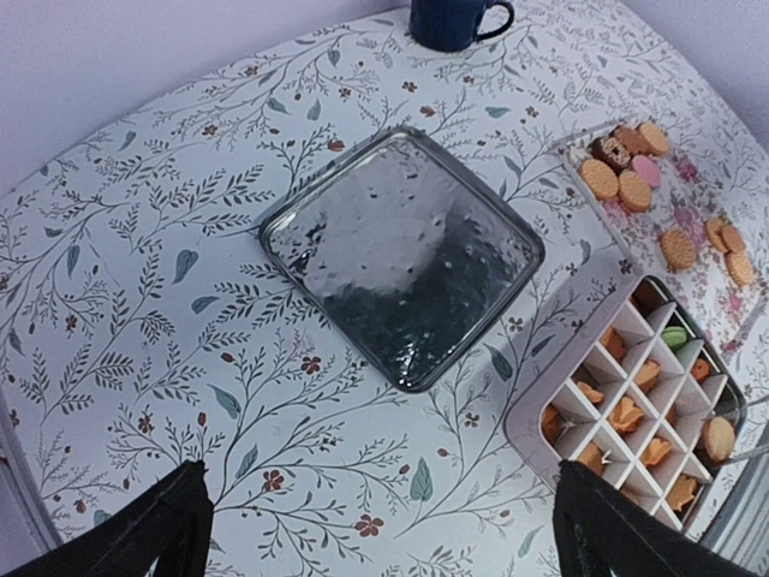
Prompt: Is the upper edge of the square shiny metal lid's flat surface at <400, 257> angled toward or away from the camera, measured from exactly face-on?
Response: Away.

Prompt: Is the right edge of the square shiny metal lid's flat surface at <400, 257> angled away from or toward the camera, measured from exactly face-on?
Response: Away.

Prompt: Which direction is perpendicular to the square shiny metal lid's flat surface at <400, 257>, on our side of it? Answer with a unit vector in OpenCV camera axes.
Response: x=0.11, y=-0.33, z=-0.94

